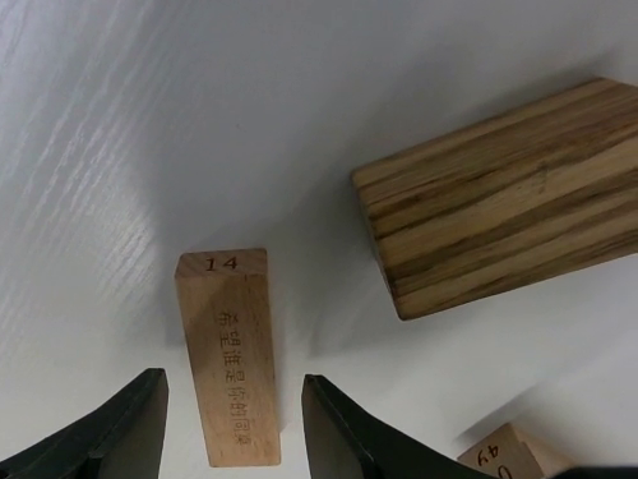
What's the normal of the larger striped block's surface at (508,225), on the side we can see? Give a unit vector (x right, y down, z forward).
[0.08, 0.41, -0.91]
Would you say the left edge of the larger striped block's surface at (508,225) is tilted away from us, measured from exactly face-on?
No
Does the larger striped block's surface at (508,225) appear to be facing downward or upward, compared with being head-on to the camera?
Down
